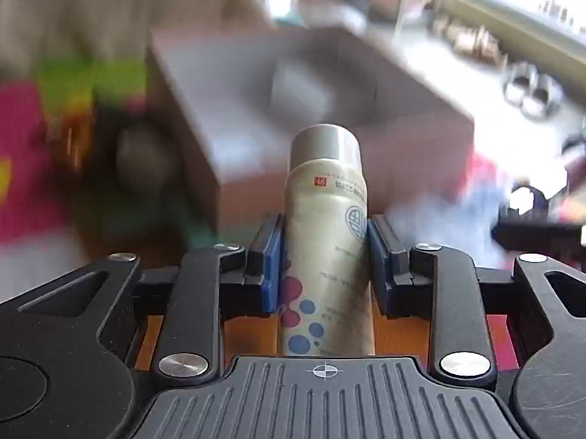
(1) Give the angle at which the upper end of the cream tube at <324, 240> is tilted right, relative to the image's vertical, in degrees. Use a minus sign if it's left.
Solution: 2
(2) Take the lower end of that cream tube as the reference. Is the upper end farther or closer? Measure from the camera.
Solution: farther
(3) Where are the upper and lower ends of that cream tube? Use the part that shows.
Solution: <327, 124> and <320, 356>
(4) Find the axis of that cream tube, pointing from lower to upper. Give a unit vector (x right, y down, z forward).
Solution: [0.06, -0.85, 0.53]
